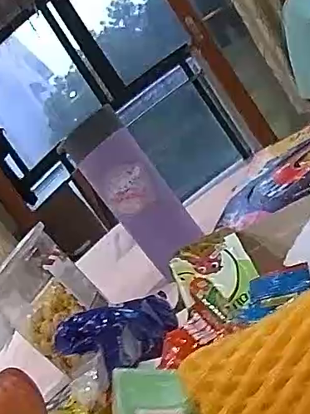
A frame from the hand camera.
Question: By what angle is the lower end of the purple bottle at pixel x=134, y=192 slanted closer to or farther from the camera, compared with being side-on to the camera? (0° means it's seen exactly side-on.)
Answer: 2° farther from the camera.

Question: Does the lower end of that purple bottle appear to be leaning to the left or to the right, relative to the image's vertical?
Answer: To the right.

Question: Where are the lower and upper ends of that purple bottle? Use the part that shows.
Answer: x=188, y=263 and x=84, y=121

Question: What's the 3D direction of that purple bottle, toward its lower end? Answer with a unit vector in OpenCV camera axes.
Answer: [0.62, 0.78, 0.09]

